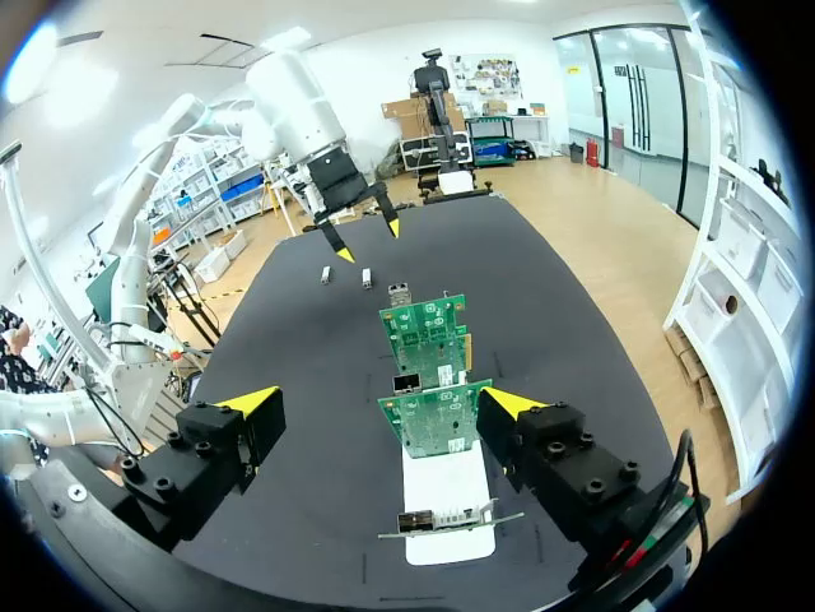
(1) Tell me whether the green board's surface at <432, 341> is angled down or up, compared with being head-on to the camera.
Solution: Down.
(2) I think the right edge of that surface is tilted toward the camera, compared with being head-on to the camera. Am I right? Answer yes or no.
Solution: No.
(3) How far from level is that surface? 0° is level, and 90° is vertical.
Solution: 88 degrees.
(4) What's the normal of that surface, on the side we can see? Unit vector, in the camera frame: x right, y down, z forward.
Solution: [0.08, 0.63, -0.77]
